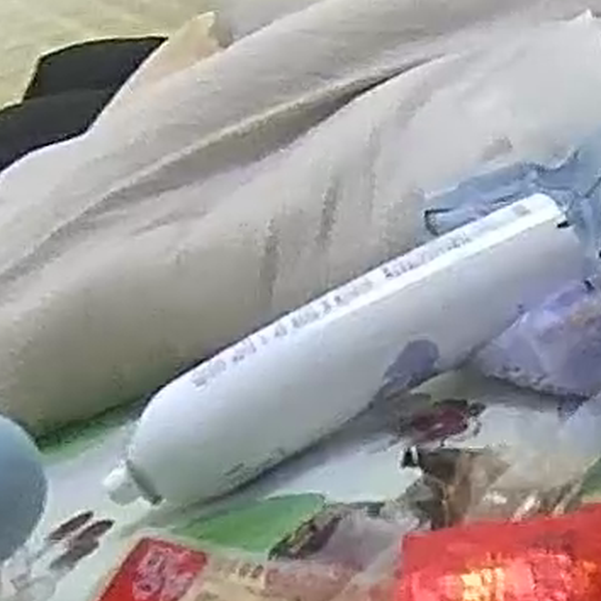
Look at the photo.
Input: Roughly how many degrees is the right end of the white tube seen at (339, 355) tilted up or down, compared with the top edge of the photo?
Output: up by 30°
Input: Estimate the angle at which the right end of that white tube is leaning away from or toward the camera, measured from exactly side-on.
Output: 0°
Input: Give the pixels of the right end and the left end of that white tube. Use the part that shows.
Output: (576, 232) and (113, 498)
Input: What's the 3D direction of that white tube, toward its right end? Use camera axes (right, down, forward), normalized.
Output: x=0.87, y=-0.50, z=0.00
